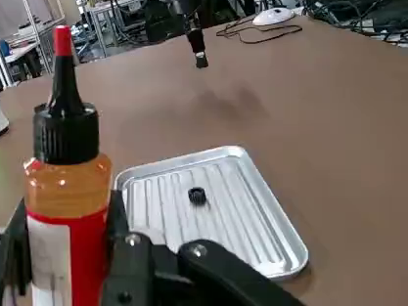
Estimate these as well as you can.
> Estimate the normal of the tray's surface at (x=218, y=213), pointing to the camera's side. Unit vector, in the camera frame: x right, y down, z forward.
x=-0.22, y=-0.86, z=-0.46
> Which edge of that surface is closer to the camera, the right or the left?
the right edge
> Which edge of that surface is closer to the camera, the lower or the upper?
the lower edge
